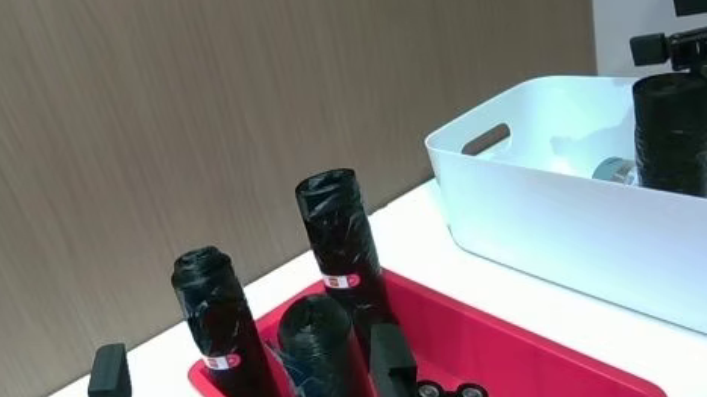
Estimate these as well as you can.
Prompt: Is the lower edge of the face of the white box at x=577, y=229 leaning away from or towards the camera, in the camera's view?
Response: away

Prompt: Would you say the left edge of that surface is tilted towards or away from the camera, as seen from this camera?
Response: away

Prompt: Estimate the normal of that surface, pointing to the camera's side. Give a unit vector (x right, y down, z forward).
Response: [-0.72, 0.51, -0.47]

